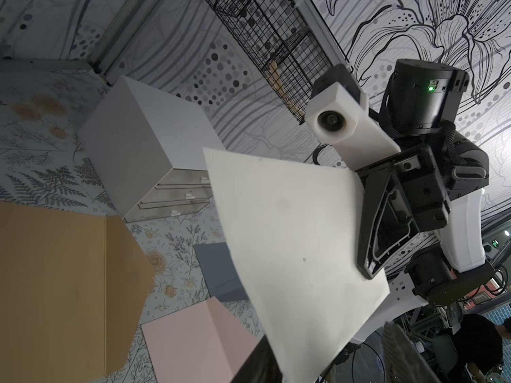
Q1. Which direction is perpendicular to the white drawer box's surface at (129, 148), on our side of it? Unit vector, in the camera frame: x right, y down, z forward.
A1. (-0.55, 0.04, -0.84)

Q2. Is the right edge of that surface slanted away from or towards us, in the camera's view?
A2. Towards us

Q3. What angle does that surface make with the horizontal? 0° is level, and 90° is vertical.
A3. 89 deg

